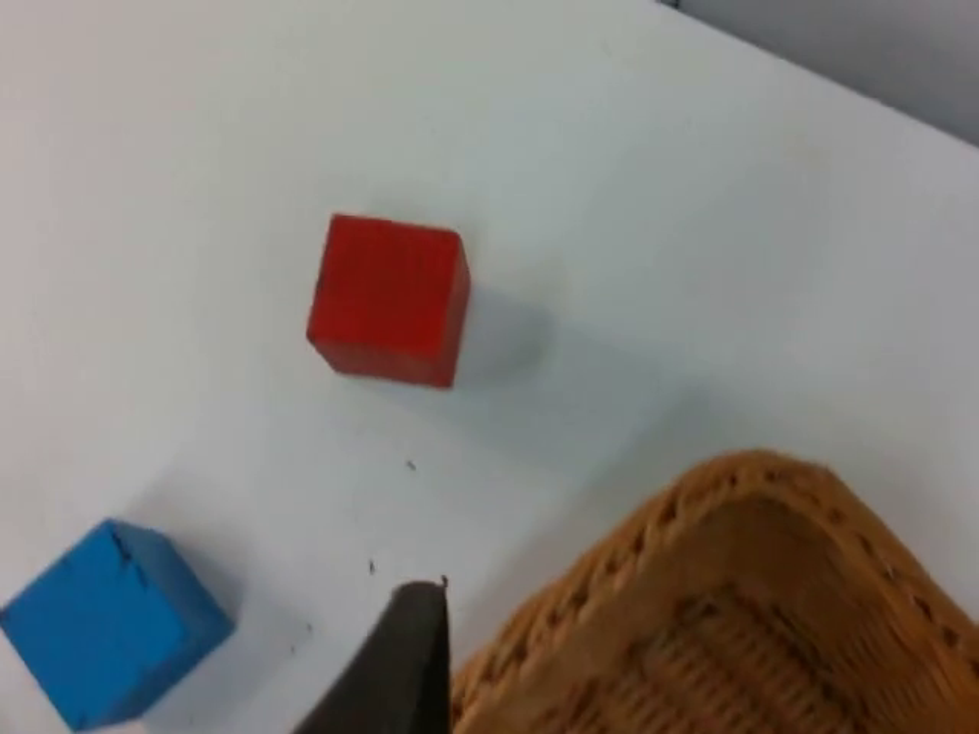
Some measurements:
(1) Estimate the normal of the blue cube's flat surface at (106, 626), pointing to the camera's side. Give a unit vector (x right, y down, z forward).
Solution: x=-0.07, y=-0.28, z=-0.96
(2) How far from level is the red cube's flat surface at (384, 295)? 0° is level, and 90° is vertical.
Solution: 2 deg.
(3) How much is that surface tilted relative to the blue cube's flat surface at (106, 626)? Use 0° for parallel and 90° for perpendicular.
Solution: 1 deg.
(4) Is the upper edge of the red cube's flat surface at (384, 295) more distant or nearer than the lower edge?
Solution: More distant.
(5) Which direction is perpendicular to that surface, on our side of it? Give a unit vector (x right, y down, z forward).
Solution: x=-0.04, y=-0.28, z=-0.96
